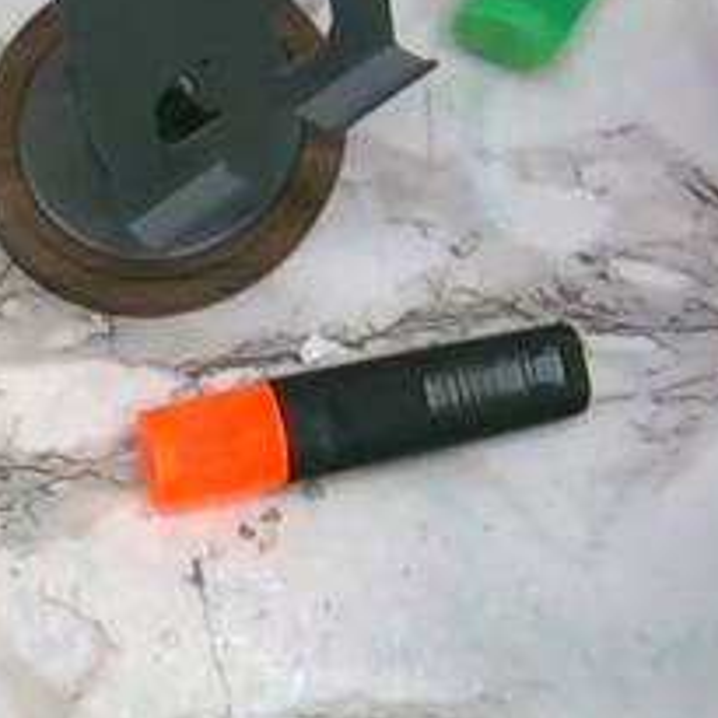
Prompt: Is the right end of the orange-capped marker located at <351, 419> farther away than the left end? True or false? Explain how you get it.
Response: Ends: right <588, 366>; left <143, 465>
Axis, left to right (right, down, forward): x=0.92, y=-0.17, z=0.36
Result: true

